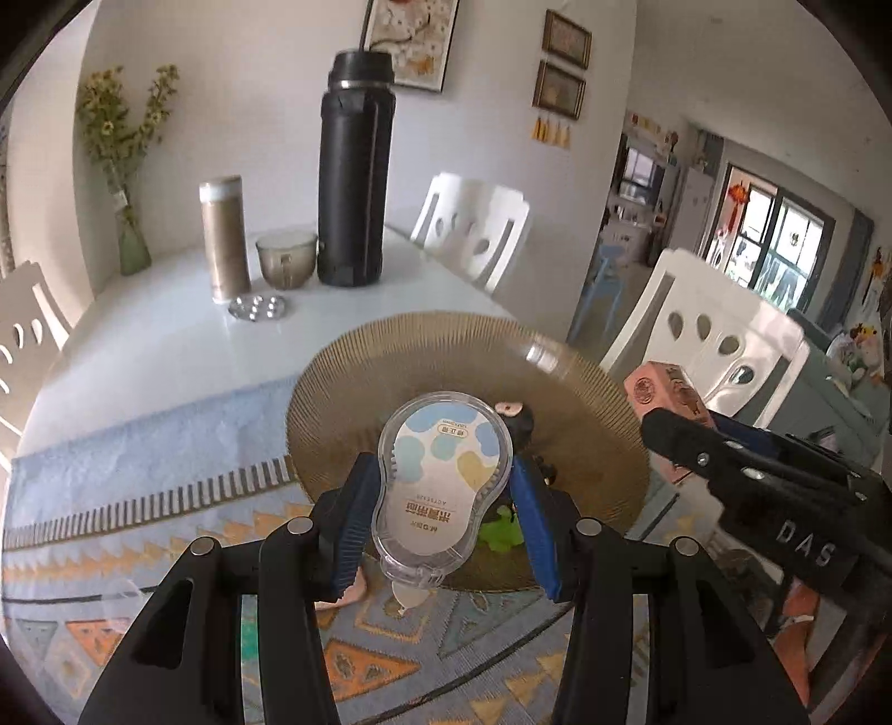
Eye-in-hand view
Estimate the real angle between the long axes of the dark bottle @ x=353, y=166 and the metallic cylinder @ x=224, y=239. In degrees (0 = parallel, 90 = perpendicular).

1°

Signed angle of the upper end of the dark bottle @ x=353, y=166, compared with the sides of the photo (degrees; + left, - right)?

-4

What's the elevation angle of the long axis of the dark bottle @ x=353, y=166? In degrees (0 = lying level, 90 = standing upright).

89°

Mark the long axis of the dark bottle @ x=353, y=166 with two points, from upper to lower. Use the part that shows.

x=365, y=50 and x=349, y=286

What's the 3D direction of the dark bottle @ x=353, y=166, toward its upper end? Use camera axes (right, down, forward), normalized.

x=0.12, y=-0.81, z=-0.57

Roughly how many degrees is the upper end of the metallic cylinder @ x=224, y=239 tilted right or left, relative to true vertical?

0°

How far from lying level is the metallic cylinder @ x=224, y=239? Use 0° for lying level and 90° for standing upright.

89°

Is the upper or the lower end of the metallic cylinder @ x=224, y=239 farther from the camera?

Lower

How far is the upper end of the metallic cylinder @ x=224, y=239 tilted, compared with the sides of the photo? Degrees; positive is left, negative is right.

6

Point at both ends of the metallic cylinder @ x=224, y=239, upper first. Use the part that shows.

x=220, y=178 and x=233, y=301

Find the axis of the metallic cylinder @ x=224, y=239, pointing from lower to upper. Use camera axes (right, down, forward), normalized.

x=0.14, y=-0.80, z=-0.58

